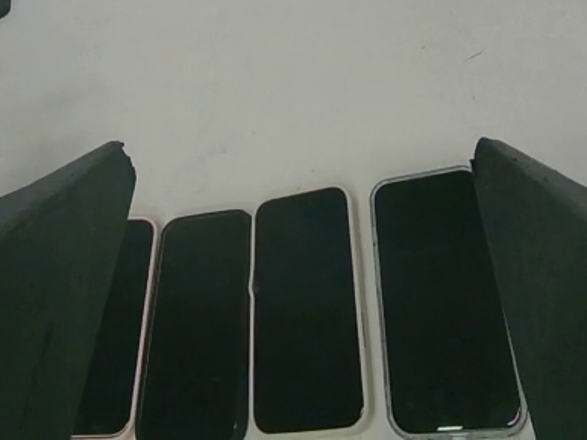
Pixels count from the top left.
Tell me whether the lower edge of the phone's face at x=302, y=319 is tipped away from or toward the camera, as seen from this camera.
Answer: Toward the camera
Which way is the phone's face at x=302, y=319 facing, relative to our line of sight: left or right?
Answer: Left
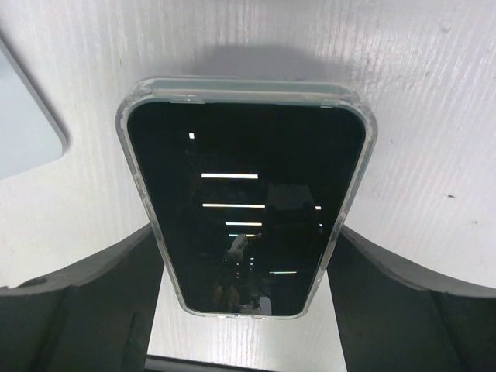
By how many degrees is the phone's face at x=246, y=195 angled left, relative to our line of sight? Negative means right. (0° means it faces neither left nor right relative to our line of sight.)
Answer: 3
